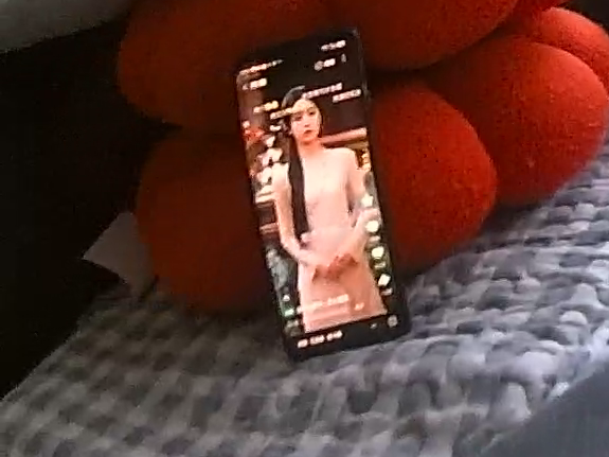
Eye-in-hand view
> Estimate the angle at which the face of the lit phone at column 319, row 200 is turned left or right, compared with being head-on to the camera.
Left by 16 degrees.
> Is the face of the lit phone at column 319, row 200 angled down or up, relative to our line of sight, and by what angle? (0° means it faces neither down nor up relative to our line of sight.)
Down by 5 degrees.
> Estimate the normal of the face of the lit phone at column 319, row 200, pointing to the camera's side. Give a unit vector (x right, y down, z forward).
(-0.29, 0.12, -0.95)
